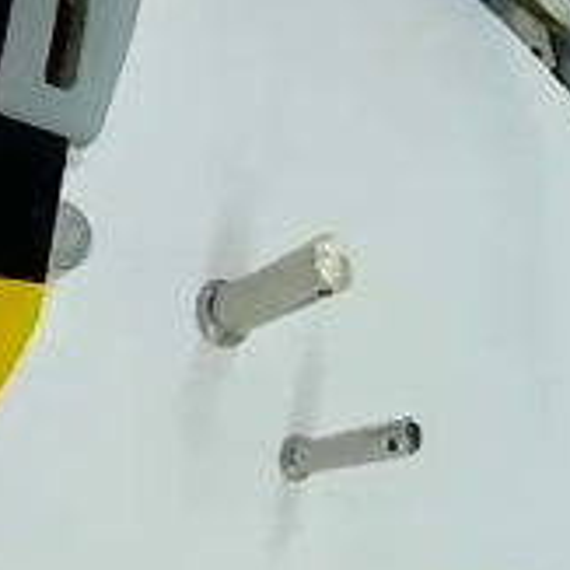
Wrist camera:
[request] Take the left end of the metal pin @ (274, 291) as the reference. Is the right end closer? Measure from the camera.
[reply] Yes
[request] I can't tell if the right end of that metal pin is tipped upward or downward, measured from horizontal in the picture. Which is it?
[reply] Up
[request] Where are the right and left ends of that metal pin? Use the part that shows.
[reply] (347, 256) and (199, 324)
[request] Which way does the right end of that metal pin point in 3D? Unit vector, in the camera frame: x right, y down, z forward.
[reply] x=0.70, y=-0.29, z=-0.66
